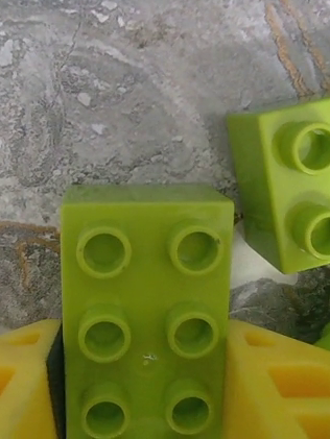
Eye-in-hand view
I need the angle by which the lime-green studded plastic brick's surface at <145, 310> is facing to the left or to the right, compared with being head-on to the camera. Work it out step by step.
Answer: Normal (right, down, forward): x=0.10, y=0.26, z=-0.96
Result: to the right by 3°
